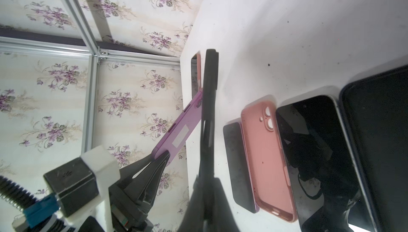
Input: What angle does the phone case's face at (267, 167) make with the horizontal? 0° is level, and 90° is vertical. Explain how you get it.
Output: Normal (right, down, forward): [-0.93, 0.05, -0.37]
Up: [-0.92, 0.03, -0.38]
Result: 1 deg.
